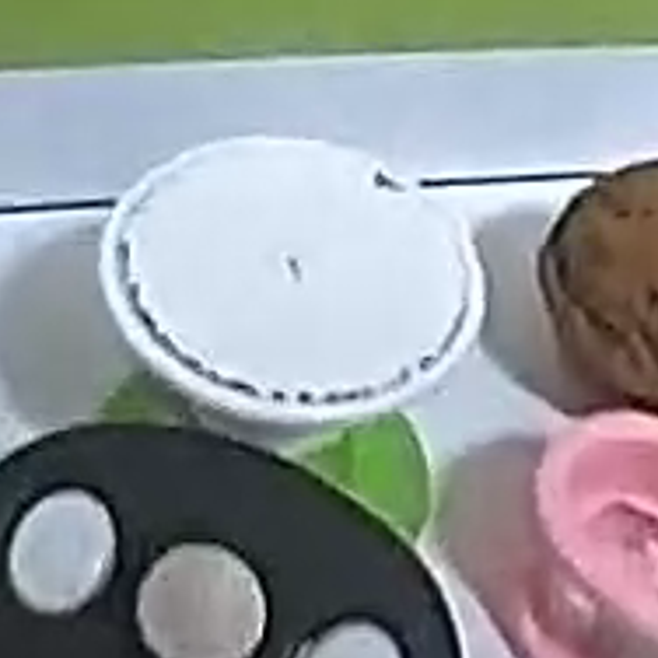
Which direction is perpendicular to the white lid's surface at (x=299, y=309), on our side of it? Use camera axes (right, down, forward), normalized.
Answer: [0.14, -0.67, -0.73]
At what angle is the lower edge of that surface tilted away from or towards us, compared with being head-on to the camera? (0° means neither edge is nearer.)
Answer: 43° towards us
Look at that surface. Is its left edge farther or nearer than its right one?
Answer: nearer
